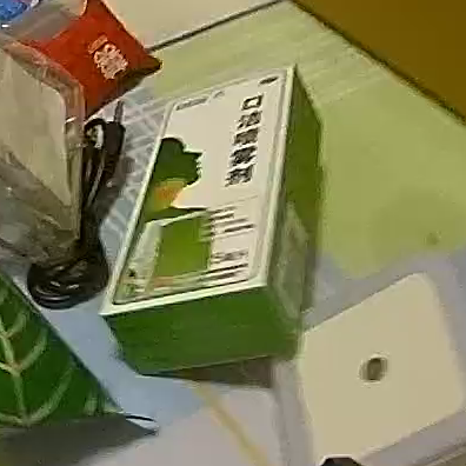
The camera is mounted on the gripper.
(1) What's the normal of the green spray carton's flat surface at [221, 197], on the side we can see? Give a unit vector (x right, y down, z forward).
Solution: (-0.39, -0.70, -0.60)
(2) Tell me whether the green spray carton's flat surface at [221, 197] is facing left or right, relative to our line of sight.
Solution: Left
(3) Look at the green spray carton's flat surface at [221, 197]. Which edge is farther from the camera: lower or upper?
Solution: The upper edge
